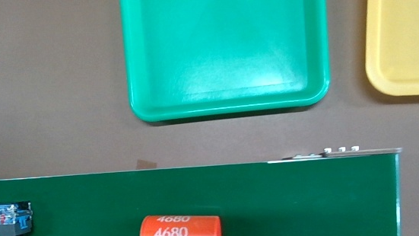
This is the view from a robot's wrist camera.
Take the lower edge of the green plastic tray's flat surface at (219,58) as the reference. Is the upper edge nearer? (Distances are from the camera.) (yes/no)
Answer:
no
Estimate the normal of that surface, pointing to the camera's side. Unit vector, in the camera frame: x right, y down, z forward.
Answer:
[-0.15, -0.14, -0.98]
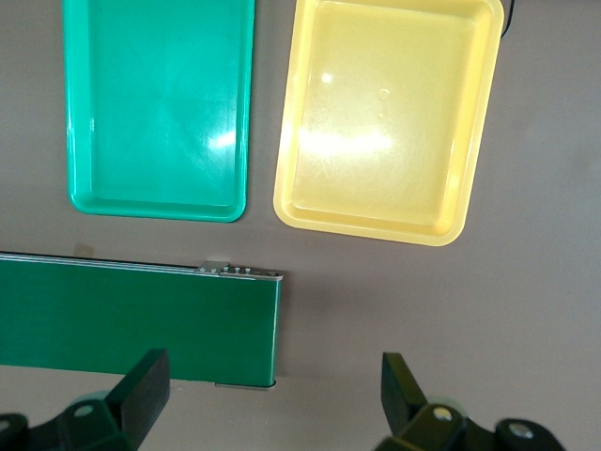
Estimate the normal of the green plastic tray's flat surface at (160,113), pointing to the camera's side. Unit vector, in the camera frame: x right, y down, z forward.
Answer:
[-0.04, 0.13, -0.99]
